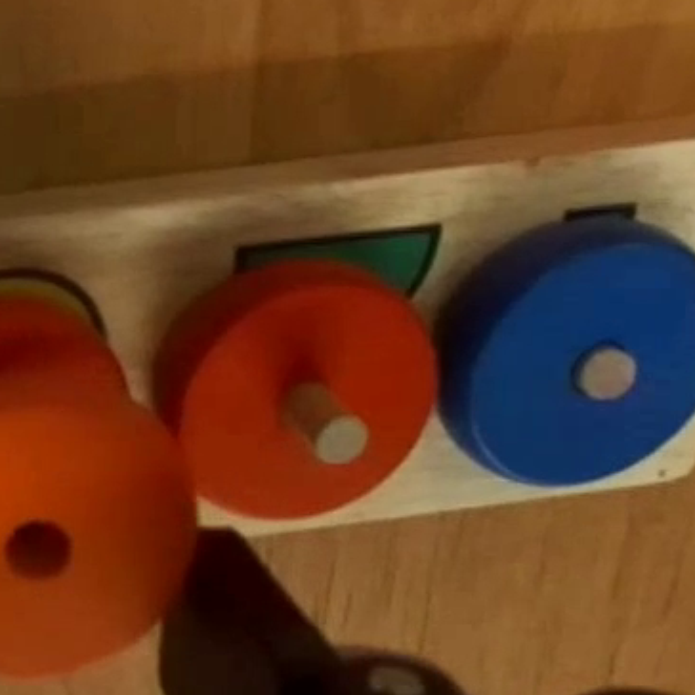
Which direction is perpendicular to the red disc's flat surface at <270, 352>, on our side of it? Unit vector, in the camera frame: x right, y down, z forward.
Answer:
x=0.38, y=0.40, z=-0.83
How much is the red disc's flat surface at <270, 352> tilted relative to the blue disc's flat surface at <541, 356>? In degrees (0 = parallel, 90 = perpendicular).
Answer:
2 degrees
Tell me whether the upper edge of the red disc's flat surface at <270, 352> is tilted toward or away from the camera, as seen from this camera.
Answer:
toward the camera
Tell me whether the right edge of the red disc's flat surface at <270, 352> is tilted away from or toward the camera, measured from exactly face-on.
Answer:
away from the camera
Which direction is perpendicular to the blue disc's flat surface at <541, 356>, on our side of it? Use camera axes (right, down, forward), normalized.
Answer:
x=0.40, y=0.42, z=-0.82
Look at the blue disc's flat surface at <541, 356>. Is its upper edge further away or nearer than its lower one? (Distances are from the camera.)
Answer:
nearer
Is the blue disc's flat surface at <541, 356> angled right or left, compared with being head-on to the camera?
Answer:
right
